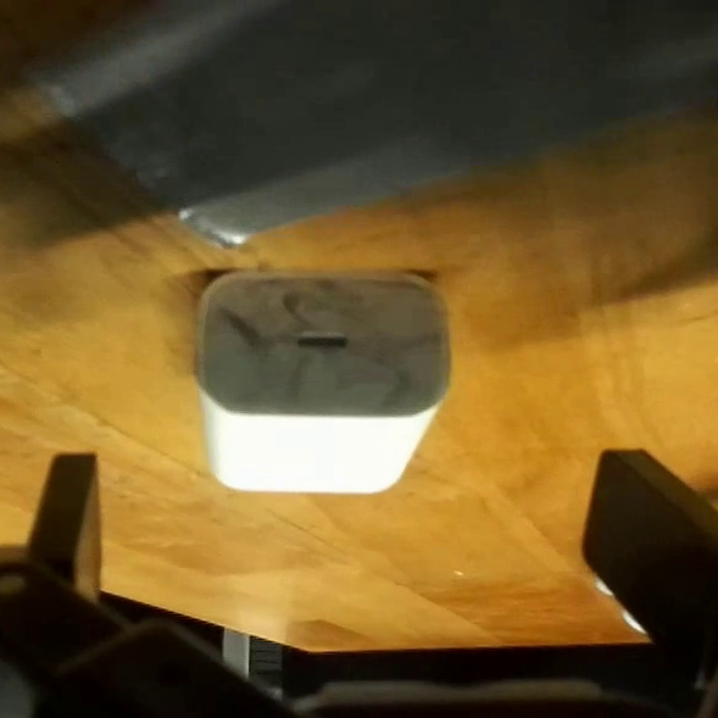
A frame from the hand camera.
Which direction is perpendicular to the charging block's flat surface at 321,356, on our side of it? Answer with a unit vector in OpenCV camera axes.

x=0.09, y=-0.51, z=-0.85

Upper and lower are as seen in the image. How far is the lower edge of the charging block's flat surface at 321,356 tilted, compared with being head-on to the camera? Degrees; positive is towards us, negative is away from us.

31

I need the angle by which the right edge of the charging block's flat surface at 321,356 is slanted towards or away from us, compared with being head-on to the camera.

away from us by 4 deg

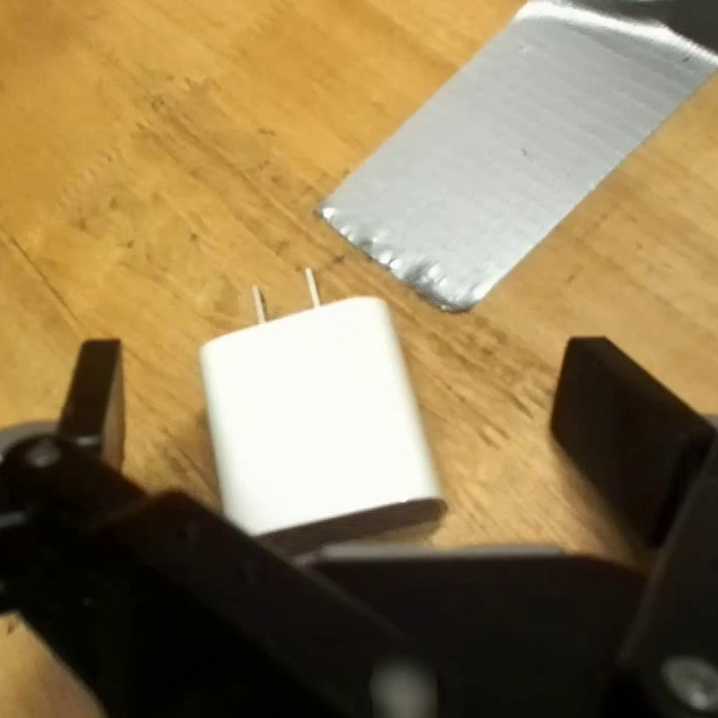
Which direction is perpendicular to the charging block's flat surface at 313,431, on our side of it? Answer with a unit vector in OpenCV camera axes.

x=-0.17, y=-0.33, z=-0.93

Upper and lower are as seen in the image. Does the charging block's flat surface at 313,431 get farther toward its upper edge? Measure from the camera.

yes

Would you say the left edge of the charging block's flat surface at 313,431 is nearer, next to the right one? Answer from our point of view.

no

